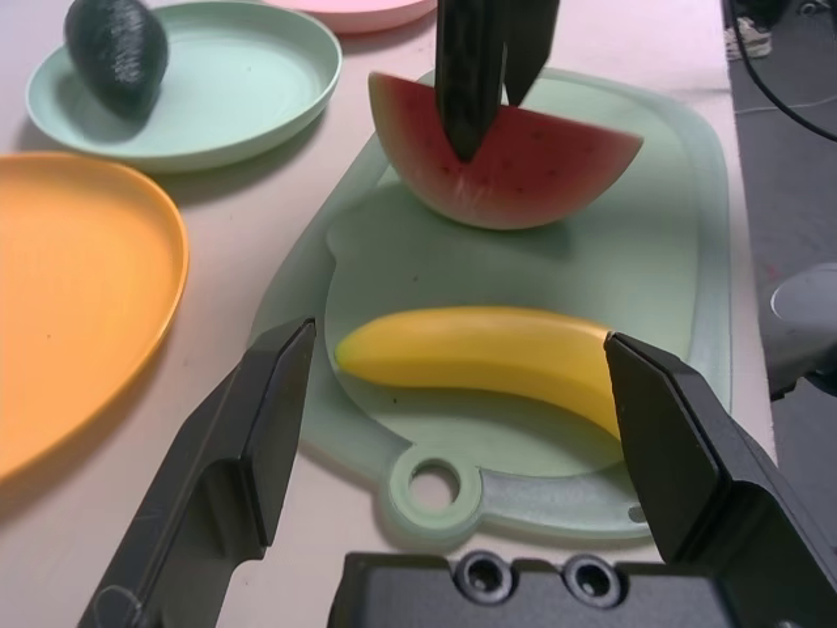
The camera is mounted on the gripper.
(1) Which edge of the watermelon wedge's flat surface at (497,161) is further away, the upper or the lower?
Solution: the lower edge
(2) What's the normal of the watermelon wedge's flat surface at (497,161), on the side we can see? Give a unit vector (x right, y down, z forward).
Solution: [-0.25, 0.56, -0.79]
